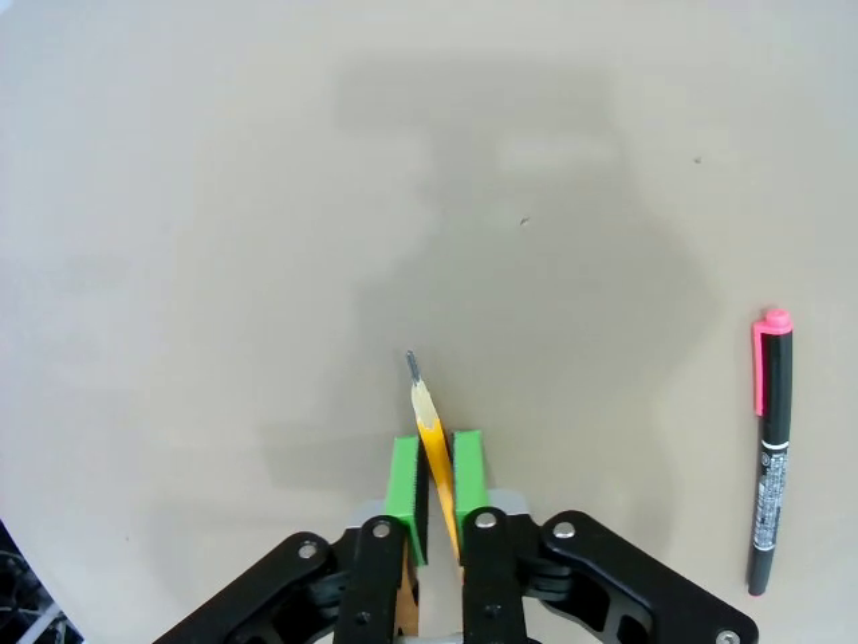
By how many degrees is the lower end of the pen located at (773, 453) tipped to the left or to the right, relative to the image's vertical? to the left by 3 degrees
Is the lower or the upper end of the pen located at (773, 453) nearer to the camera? the upper end
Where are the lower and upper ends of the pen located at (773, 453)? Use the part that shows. (756, 595) and (770, 310)
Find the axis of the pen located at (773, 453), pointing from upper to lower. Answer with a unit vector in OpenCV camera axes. [0.29, 0.93, 0.22]
